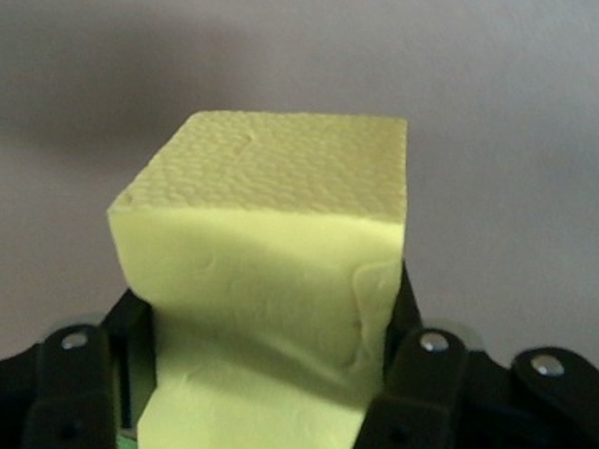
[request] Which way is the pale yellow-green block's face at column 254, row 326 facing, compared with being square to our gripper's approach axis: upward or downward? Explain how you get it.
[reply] Normal (right, down, forward): [-0.15, 0.50, -0.86]
Fingers: [0.03, -0.32, 0.95]
Result: Down
